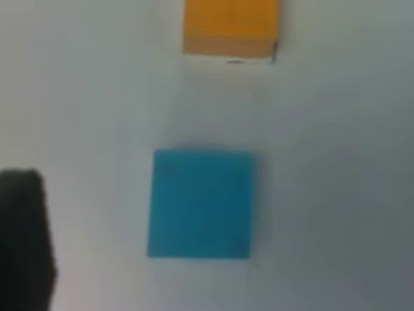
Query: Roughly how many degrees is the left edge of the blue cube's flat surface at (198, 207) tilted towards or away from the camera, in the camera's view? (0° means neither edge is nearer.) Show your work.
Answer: Normal (right, down, forward): (0.08, -0.12, -0.99)
Result: Towards the camera by 4°.
